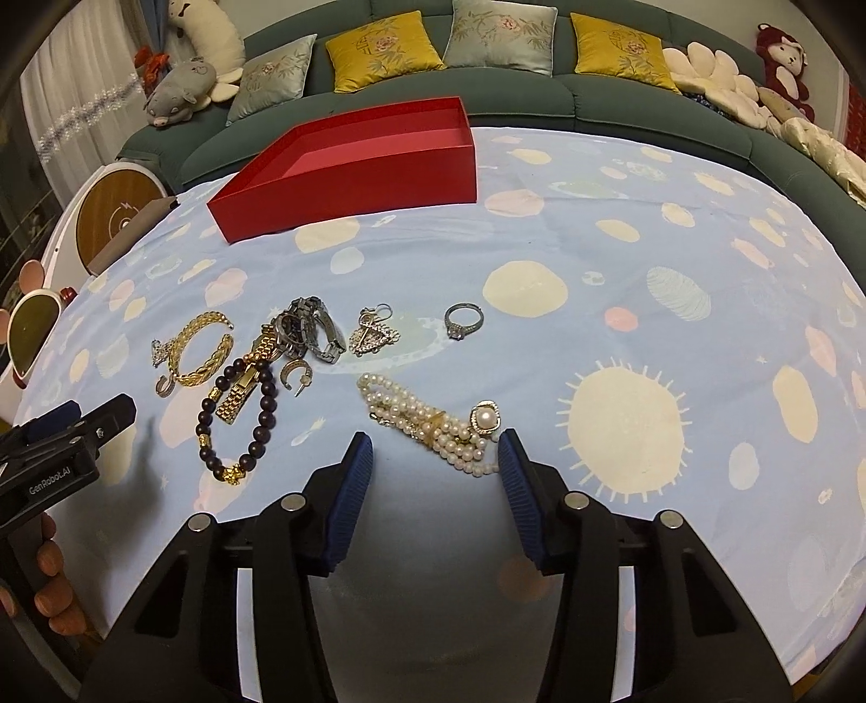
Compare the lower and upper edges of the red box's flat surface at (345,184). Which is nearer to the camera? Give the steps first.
Normal (right, down, forward): (-0.02, 0.81, -0.58)
Result: Upper
